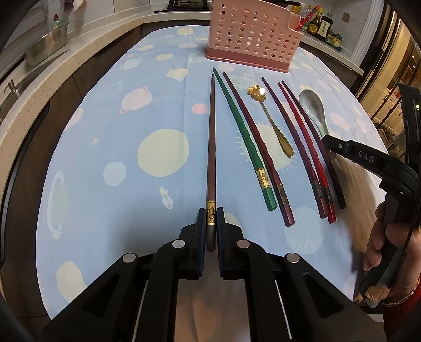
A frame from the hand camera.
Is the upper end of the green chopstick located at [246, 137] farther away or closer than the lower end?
farther away
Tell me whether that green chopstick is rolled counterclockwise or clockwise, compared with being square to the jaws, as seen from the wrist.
CCW
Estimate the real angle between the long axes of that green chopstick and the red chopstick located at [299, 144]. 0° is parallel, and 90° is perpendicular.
6°
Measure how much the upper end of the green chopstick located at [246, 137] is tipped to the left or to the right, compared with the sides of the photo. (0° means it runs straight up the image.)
left by 23°
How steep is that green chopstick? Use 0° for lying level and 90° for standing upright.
1°
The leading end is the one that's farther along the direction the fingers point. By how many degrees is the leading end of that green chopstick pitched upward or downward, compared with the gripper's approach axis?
up by 47°
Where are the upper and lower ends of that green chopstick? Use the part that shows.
[213, 67] and [273, 210]
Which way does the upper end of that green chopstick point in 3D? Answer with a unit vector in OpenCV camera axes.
x=-0.20, y=-0.87, z=0.45
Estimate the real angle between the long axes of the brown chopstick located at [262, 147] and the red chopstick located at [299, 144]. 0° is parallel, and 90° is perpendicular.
6°
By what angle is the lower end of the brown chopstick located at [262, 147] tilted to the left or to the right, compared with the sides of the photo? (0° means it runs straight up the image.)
right by 24°
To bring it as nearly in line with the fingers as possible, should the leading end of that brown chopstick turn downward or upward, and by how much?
turn it down by 47°
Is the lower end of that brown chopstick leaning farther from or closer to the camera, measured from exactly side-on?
closer
